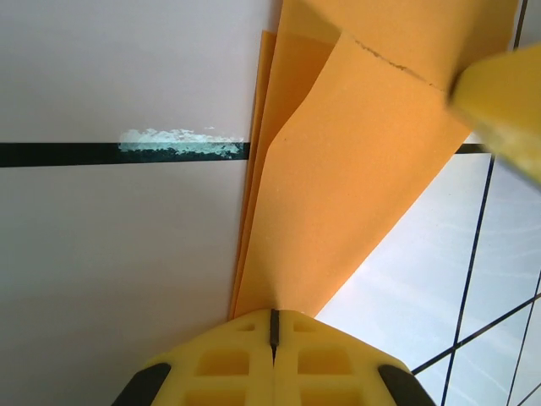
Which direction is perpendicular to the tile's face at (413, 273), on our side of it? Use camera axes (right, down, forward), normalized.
x=0.54, y=0.22, z=-0.81
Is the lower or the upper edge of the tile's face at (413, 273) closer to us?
Upper
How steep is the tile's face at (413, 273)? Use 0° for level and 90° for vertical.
0°
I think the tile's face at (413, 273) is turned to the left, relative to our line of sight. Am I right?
No
